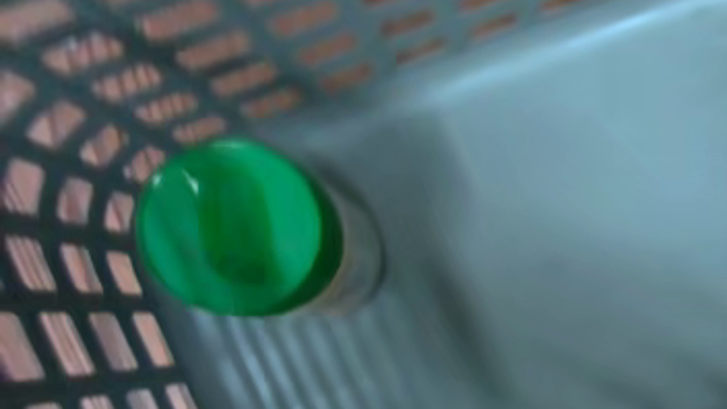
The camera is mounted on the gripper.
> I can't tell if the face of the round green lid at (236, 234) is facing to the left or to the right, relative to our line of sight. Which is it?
To the left
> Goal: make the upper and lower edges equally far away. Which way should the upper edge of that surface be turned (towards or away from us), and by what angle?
Turn it towards us by 7 deg
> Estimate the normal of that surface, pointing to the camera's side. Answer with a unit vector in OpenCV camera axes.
x=-0.29, y=-0.17, z=-0.94
